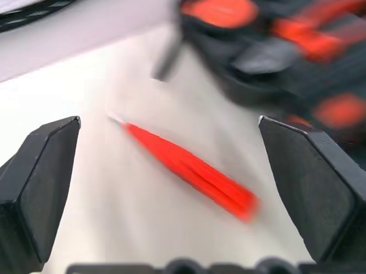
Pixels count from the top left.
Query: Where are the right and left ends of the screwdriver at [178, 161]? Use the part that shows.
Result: [254, 212] and [109, 115]
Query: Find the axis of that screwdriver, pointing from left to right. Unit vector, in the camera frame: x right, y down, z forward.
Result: x=0.79, y=0.48, z=-0.38
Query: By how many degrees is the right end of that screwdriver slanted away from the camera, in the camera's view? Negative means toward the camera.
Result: -23
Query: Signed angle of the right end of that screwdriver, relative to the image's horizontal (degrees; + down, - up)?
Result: 34
